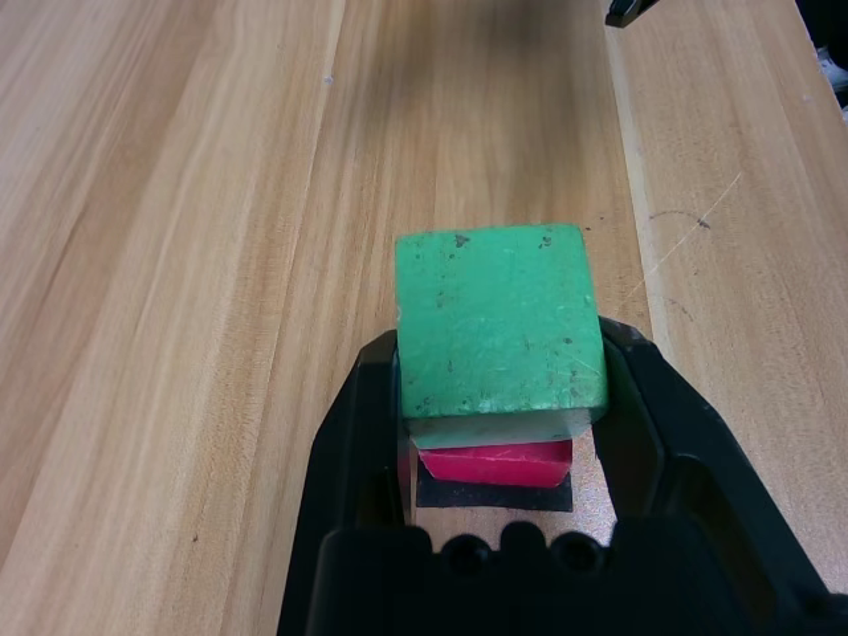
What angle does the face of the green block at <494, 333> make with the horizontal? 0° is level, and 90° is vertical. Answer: 4 deg
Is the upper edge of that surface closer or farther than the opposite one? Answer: Farther
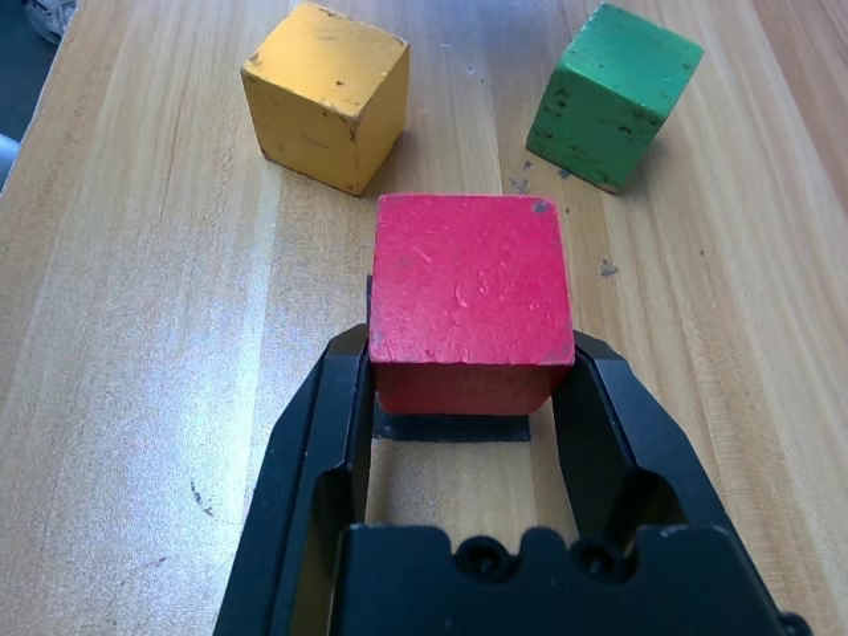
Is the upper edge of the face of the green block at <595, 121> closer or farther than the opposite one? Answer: Closer
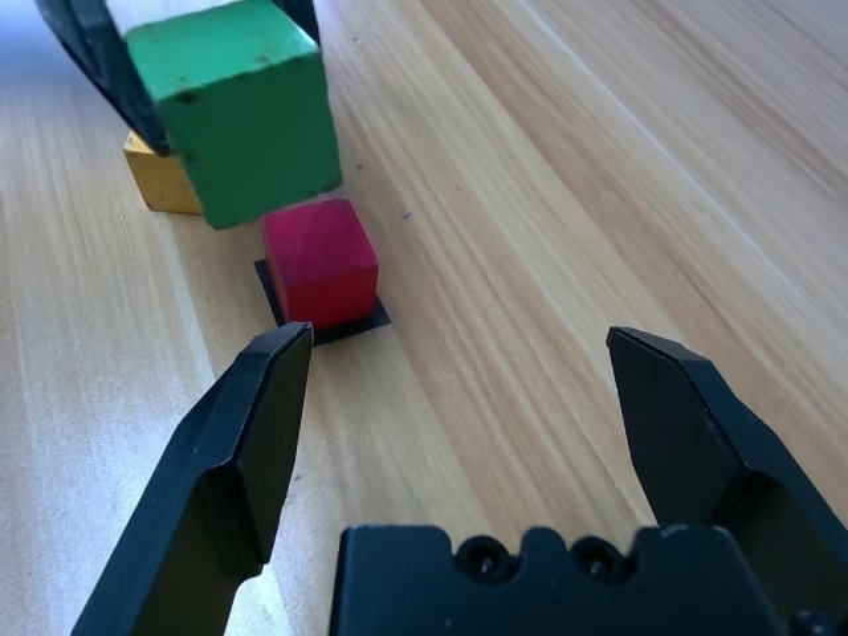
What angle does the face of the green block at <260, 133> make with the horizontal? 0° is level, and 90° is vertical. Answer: 83 deg
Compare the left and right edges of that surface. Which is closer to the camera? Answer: Left
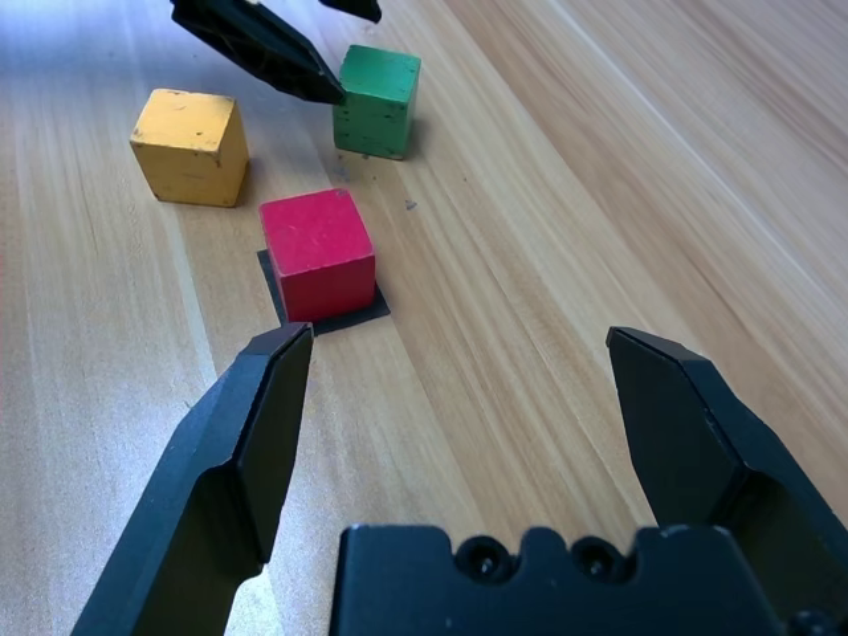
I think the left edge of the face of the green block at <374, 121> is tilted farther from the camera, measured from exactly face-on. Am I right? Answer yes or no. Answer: Yes
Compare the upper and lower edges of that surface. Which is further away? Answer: Lower
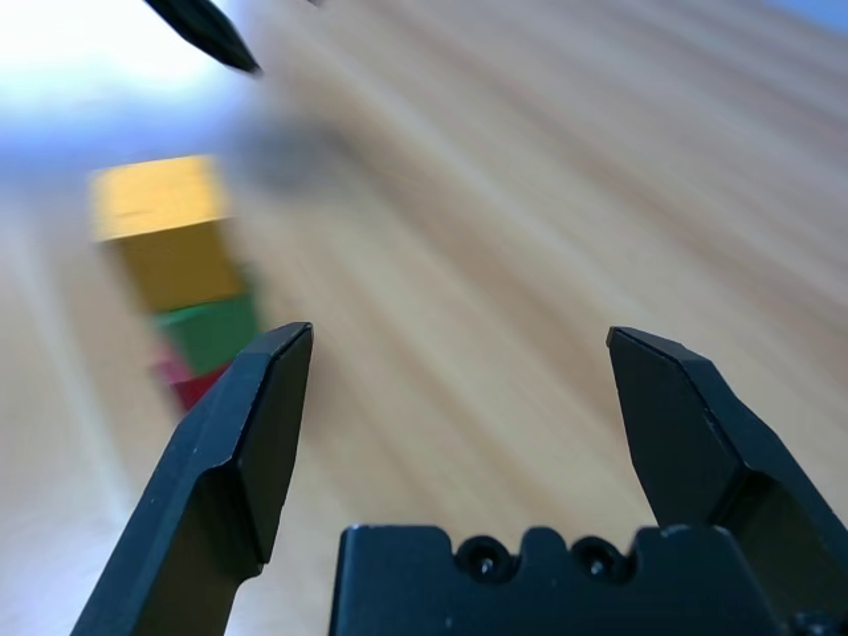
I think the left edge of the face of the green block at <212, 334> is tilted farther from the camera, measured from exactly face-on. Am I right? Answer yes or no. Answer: No
